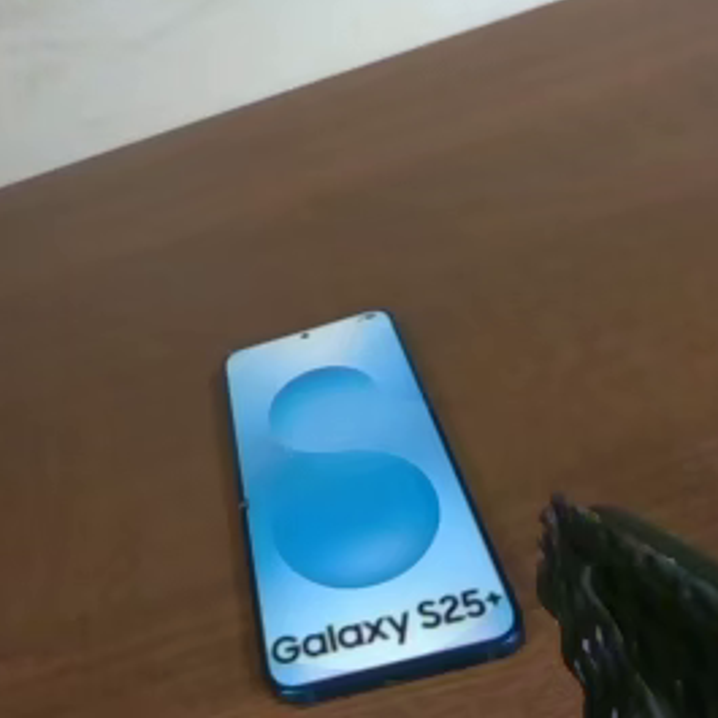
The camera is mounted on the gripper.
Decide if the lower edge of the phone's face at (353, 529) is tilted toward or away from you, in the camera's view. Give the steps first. Normal (right, down, forward): x=-0.20, y=-0.73, z=-0.65
Result: Toward me
